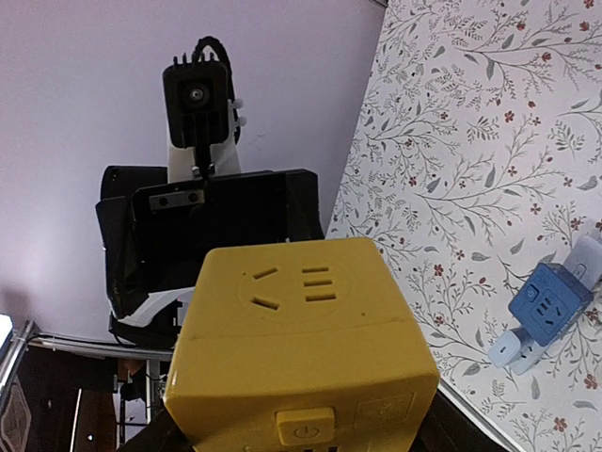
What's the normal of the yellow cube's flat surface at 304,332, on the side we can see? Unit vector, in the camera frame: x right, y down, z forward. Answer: [-0.04, -0.87, -0.49]
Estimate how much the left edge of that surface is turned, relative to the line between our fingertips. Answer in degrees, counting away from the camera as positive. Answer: 1
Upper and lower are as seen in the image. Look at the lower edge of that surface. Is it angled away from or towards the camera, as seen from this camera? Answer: Towards the camera.
